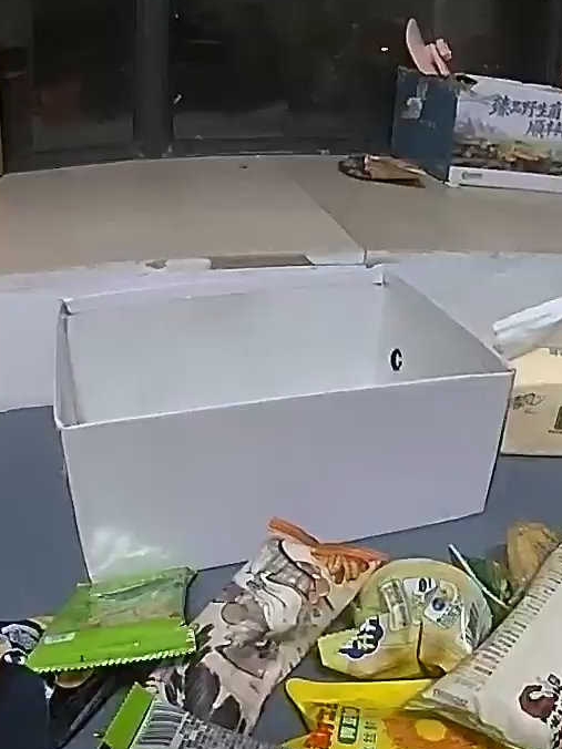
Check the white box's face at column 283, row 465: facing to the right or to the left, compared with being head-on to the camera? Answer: right
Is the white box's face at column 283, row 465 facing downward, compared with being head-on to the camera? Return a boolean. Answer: true
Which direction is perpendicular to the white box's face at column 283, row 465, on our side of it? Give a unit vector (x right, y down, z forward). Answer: (0.28, 0.47, -0.84)
